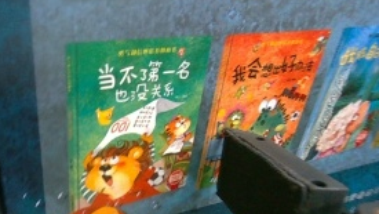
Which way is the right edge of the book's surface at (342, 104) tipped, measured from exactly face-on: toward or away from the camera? away from the camera
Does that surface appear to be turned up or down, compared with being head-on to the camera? down
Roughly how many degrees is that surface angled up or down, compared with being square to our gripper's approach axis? 6° down
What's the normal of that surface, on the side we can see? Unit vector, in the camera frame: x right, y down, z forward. x=0.58, y=0.31, z=-0.75
